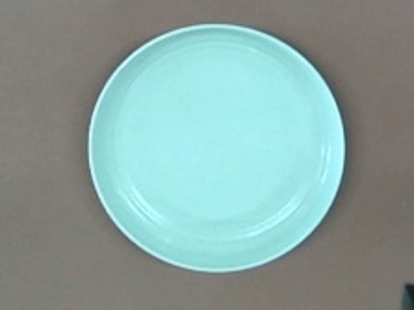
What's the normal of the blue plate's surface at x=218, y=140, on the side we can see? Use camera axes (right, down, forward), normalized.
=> (-0.05, 0.29, -0.96)
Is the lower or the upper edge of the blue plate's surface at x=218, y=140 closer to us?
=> The upper edge
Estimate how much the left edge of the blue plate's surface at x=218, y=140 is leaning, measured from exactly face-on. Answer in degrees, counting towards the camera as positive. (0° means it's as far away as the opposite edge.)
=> -2
